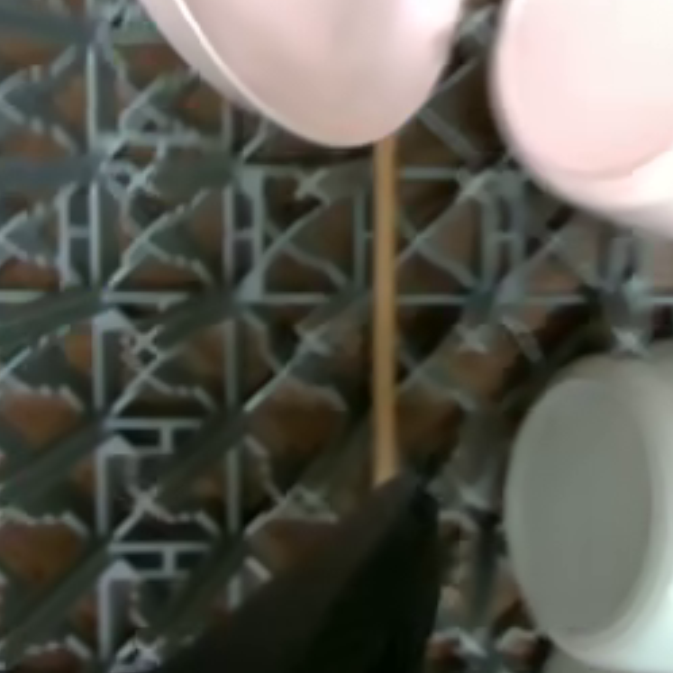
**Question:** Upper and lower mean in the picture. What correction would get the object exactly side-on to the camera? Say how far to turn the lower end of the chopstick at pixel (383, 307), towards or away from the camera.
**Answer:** turn it 14 deg towards the camera

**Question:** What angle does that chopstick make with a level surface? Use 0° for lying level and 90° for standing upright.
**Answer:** 3 deg

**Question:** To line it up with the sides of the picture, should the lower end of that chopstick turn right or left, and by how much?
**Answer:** 0 deg

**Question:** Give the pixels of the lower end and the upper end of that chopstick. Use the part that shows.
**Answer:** (383, 485) and (385, 136)

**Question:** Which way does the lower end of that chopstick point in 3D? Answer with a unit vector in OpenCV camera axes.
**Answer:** x=0.02, y=0.96, z=0.27

